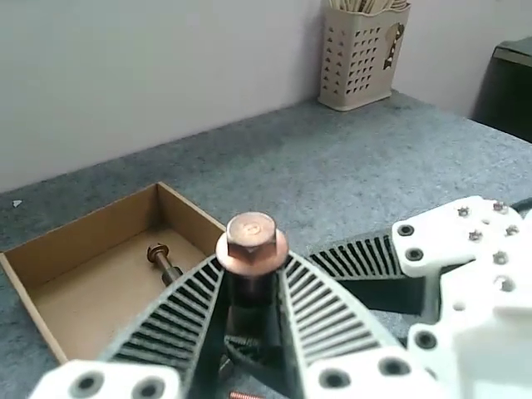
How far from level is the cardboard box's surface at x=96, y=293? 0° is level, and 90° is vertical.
1°
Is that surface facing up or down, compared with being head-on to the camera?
up
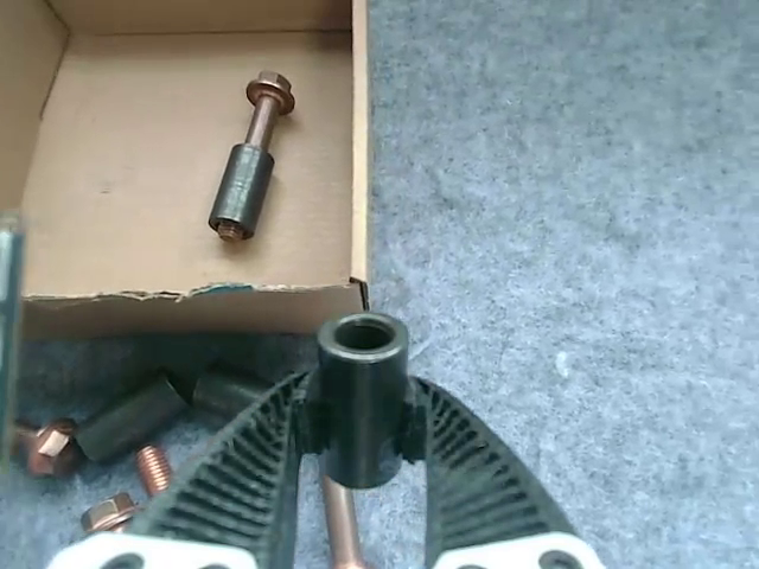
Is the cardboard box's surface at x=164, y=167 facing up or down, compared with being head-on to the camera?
up
